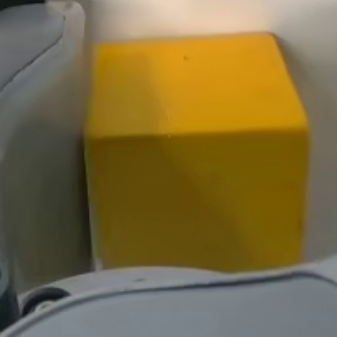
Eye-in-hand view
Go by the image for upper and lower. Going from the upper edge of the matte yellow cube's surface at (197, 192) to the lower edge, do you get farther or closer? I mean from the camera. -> Farther.
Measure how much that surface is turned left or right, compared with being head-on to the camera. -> Right by 7°.
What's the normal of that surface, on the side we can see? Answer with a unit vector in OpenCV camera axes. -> [0.07, 0.56, -0.82]
